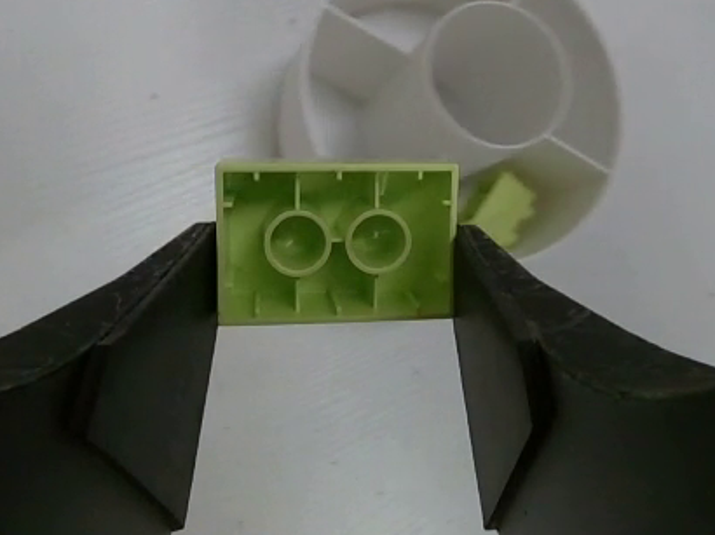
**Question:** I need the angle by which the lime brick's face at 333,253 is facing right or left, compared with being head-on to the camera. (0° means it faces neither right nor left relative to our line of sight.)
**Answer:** 5° right

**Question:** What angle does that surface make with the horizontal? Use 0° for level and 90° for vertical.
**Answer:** 13°

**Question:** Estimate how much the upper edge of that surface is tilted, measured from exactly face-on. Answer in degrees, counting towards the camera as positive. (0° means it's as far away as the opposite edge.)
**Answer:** 5

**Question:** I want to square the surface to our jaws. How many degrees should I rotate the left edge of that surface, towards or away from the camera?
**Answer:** Turn it 7° away from the camera

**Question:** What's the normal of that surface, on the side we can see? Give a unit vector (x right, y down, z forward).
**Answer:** x=0.12, y=0.10, z=-0.99

